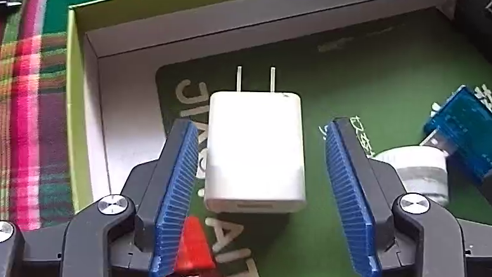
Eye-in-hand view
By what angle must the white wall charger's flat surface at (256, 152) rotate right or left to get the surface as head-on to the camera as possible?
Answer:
turn it 2° left
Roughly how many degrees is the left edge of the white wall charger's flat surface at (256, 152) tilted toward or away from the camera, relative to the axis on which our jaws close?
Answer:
1° toward
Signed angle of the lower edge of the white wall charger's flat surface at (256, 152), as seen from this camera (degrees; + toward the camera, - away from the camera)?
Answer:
21
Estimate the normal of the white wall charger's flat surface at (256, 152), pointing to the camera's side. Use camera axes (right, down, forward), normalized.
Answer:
(0.01, -0.38, -0.92)
